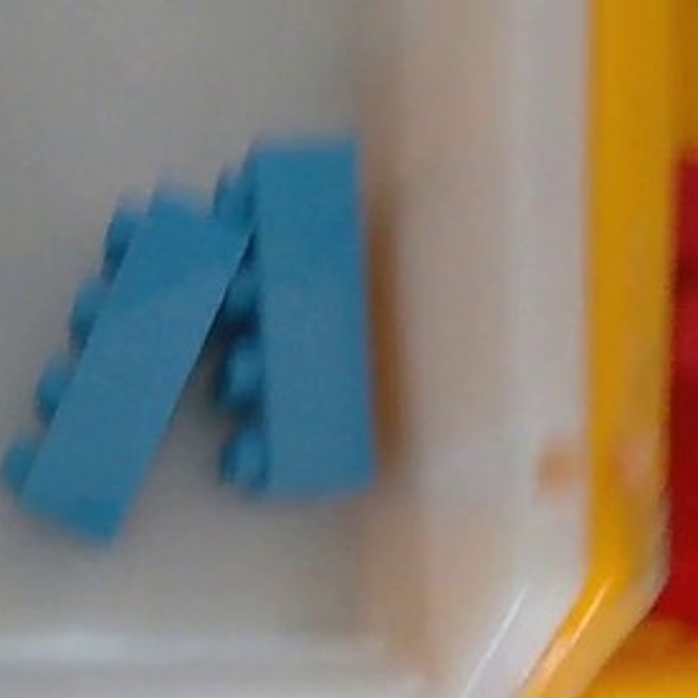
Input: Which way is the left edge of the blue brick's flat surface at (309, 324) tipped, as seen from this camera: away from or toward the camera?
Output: Toward.
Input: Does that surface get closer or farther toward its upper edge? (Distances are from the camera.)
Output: Farther.
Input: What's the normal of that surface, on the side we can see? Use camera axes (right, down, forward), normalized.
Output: (0.24, -0.15, -0.96)
